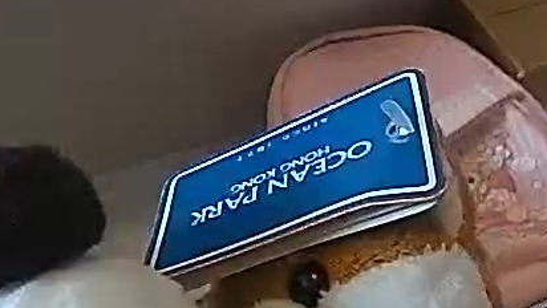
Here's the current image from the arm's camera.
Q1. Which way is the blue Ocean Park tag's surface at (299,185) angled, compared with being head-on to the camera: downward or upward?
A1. Up

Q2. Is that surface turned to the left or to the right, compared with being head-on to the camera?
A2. Left

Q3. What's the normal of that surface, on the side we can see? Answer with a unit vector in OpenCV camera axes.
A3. [-0.49, -0.58, -0.65]

